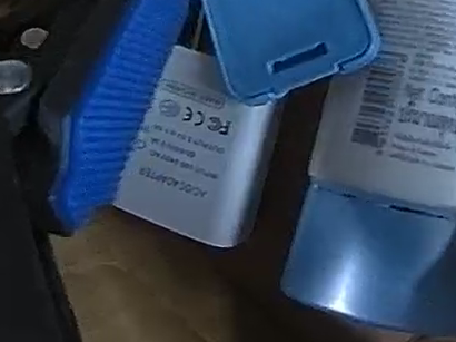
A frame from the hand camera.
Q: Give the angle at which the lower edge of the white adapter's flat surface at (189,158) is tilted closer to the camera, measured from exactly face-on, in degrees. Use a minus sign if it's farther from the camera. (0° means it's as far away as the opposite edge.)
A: -5
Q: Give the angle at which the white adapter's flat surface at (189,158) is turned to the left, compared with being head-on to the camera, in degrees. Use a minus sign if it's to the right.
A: 22
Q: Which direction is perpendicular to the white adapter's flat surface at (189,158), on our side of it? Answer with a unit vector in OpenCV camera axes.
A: x=-0.32, y=0.10, z=-0.94
